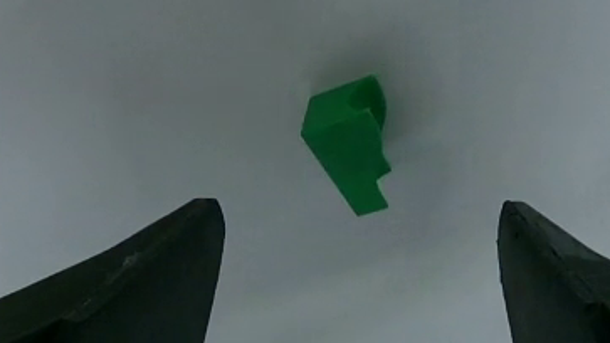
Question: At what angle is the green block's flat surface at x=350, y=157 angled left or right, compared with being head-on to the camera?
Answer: 5 deg left

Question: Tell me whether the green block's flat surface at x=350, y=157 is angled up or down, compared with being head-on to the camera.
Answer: Down

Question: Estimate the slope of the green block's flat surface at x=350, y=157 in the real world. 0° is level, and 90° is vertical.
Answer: 3 deg

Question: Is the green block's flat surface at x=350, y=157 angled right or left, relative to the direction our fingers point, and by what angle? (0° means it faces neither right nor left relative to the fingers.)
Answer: 1 deg left

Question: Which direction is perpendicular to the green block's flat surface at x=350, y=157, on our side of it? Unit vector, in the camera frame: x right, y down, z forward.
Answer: [-0.11, 0.67, -0.73]

